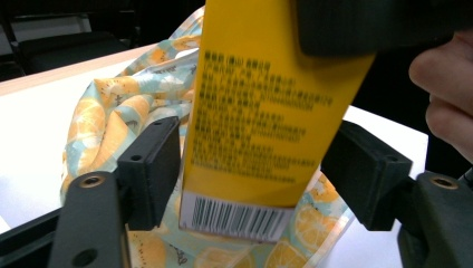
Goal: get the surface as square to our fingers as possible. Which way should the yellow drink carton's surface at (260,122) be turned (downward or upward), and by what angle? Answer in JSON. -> {"turn": "up", "degrees": 13}
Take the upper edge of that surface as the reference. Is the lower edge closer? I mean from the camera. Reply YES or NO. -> NO
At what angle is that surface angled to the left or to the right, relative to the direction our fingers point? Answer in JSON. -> {"direction": "left", "degrees": 4}
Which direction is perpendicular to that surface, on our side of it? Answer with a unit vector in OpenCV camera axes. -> (-0.06, 0.51, -0.86)
